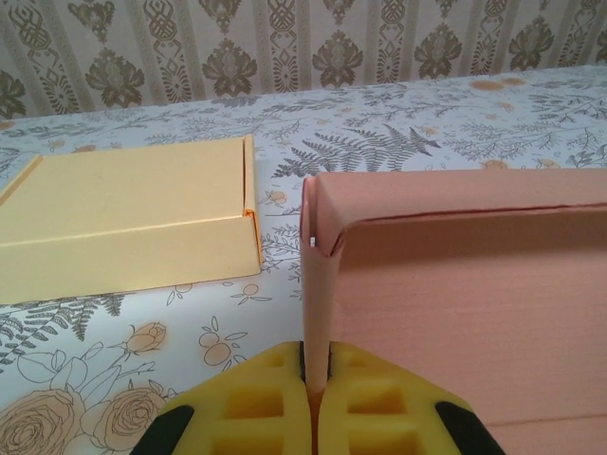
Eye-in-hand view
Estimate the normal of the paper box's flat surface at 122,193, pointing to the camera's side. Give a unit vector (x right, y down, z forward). [-0.04, -0.78, -0.62]
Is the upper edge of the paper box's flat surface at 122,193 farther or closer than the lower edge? farther
